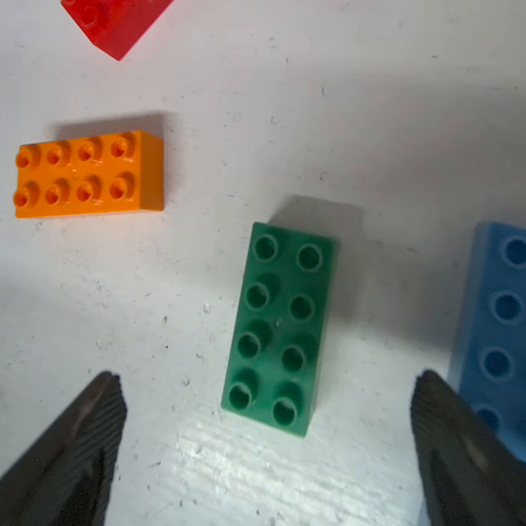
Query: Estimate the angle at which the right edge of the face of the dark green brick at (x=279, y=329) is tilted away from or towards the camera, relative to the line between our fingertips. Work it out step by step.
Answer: Normal (right, down, forward): (-0.20, 0.07, -0.98)
Line between the fingertips: (1.00, 0.01, -0.01)
Result: 11 deg towards
